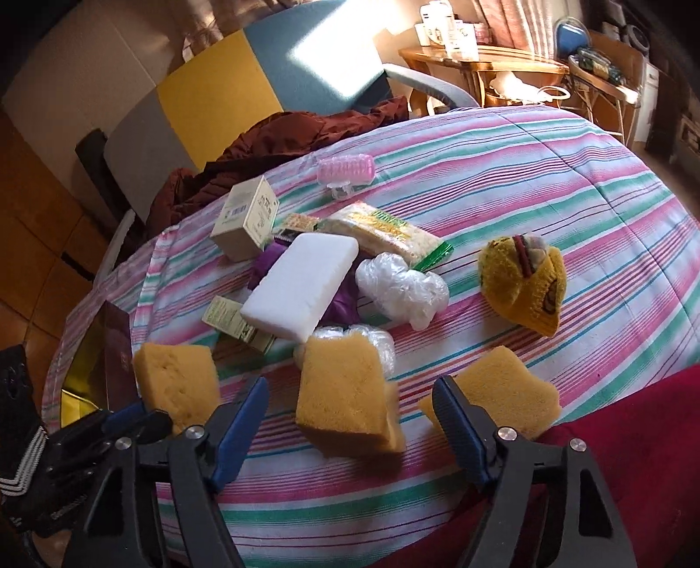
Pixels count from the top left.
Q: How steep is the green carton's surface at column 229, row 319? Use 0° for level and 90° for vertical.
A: 1 degree
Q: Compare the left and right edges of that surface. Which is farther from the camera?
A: the left edge
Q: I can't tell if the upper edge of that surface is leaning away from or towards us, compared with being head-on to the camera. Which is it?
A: away from us
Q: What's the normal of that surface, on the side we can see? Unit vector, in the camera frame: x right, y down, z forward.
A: x=-0.29, y=-0.56, z=-0.78
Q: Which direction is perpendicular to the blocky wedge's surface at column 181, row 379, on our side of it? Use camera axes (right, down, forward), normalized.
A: x=0.73, y=-0.47, z=-0.49
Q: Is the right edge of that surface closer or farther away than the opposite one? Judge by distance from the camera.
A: farther away
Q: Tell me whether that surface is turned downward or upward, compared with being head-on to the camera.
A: upward
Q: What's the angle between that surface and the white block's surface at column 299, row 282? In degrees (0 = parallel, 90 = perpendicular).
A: 57 degrees
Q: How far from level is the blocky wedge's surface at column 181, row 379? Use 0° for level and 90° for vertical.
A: 64 degrees
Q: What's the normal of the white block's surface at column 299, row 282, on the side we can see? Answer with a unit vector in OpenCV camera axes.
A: x=-0.18, y=-0.67, z=-0.72
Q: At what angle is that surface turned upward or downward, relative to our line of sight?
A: 45 degrees upward
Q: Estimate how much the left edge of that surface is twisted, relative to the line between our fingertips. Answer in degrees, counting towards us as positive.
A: -11
